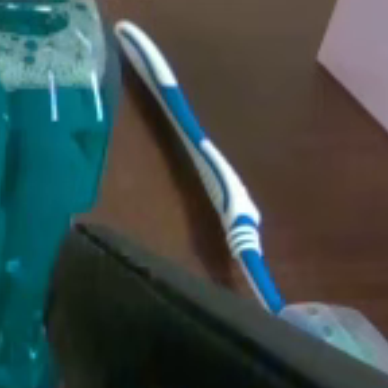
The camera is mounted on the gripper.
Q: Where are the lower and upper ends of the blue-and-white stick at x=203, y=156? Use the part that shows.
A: x=288, y=311 and x=128, y=19
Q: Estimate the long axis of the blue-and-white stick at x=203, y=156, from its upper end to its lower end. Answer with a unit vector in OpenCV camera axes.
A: (0.28, 0.69, -0.67)
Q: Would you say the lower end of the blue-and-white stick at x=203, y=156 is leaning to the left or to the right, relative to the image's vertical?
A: To the right.
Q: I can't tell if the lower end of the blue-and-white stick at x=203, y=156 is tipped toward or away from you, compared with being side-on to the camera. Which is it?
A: Toward me.
